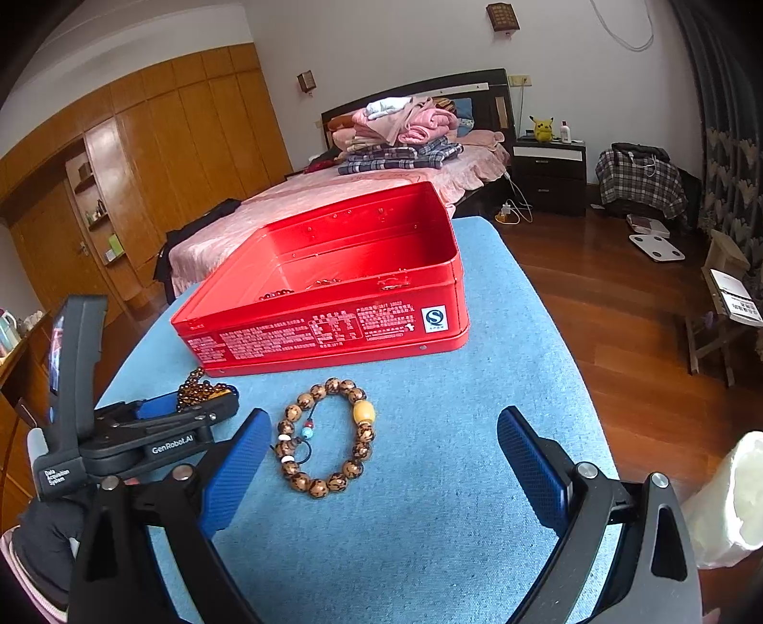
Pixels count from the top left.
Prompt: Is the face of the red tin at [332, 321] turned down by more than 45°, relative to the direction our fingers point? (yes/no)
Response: no

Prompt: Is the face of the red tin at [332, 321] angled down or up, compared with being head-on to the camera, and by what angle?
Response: 39° down

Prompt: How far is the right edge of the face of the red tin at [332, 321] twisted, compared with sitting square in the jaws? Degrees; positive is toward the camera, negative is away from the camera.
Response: 4

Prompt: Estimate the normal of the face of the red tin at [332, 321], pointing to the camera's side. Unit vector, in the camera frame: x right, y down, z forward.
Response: (-0.07, 0.59, -0.80)

